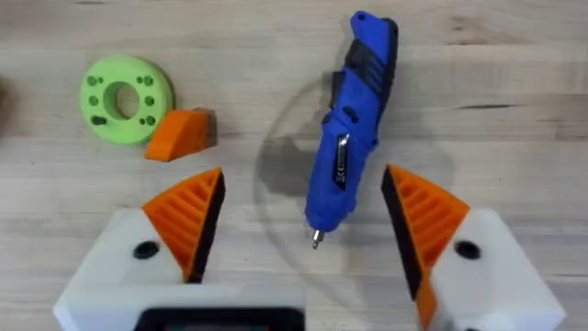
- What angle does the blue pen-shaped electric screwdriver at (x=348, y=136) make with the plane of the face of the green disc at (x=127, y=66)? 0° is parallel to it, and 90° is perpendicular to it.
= 3°
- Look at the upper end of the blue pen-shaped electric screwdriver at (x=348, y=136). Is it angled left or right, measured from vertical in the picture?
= right
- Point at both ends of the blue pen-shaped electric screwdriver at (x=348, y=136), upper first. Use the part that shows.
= (x=382, y=15) and (x=315, y=249)
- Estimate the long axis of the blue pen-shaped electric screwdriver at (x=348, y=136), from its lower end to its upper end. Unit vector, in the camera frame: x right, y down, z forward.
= (0.26, -0.96, -0.13)
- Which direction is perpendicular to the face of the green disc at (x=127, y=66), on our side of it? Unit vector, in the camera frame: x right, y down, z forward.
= (-0.08, 0.17, -0.98)
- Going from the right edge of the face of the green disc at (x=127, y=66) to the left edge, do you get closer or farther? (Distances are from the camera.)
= farther
